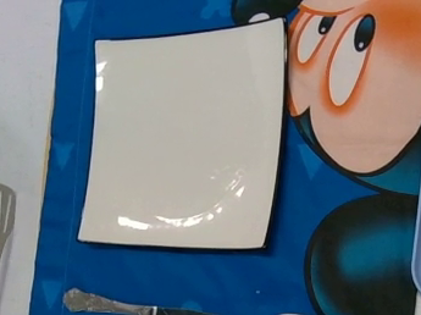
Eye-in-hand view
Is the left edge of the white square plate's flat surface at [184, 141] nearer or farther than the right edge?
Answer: farther
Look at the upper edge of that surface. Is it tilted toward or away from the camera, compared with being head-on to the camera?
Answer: away
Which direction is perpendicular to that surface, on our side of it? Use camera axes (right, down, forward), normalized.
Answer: (-0.45, -0.29, -0.84)
